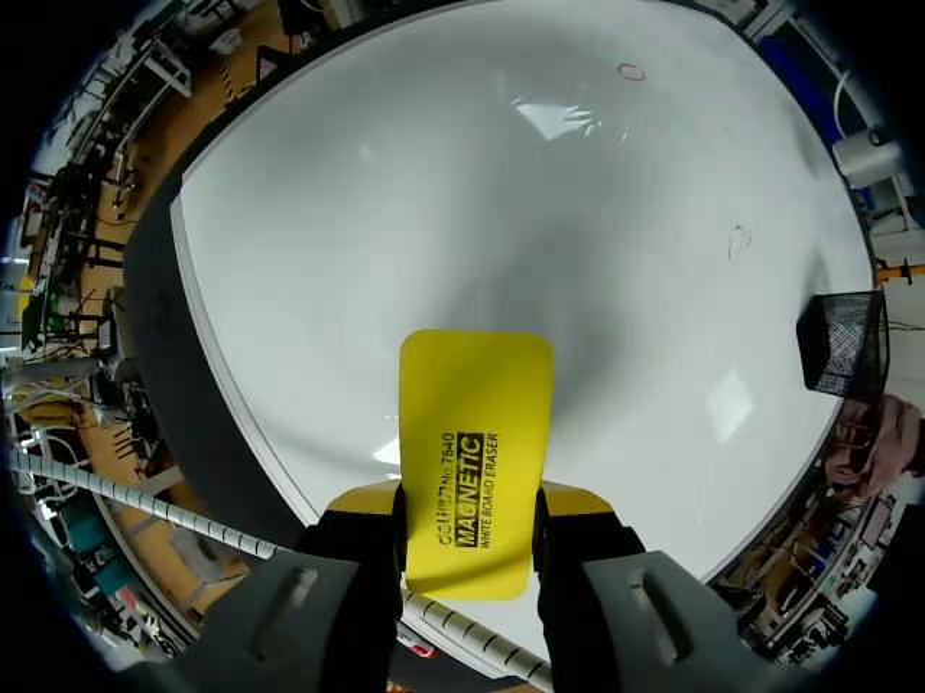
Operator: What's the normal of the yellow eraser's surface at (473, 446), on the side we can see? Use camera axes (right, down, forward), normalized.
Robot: x=-0.04, y=-0.07, z=-1.00
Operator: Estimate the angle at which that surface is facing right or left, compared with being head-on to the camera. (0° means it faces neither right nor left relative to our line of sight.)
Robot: 0 degrees
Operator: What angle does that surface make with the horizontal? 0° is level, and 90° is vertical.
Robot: 6 degrees
